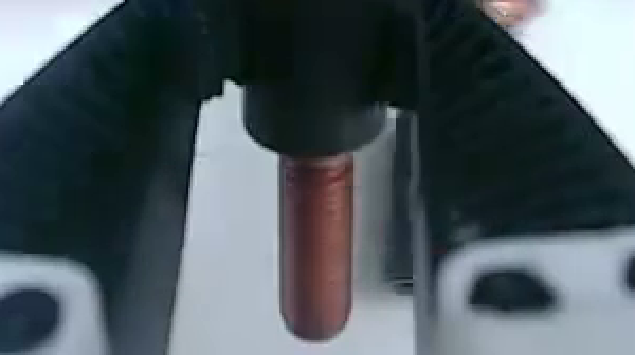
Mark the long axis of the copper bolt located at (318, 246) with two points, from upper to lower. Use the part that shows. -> (314, 157) and (323, 341)
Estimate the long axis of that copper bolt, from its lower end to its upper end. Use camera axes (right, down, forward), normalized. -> (-0.04, -0.76, -0.65)
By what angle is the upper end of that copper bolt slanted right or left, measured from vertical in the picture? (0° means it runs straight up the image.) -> 3 degrees left
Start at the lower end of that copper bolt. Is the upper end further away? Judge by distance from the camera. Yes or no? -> no
